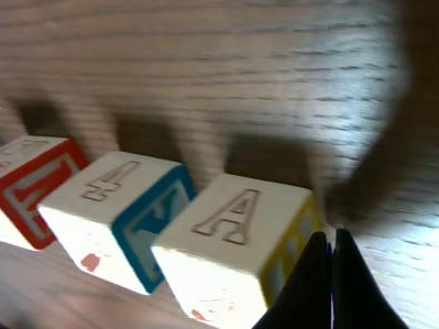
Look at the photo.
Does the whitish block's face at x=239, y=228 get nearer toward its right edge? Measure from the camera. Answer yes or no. Yes
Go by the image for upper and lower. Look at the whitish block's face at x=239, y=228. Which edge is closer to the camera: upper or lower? Lower
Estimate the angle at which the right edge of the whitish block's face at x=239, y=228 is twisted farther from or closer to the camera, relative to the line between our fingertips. Closer by 6°
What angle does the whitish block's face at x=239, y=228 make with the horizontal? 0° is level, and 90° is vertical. 87°
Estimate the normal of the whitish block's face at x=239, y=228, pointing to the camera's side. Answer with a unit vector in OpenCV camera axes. x=-0.26, y=-0.77, z=-0.58
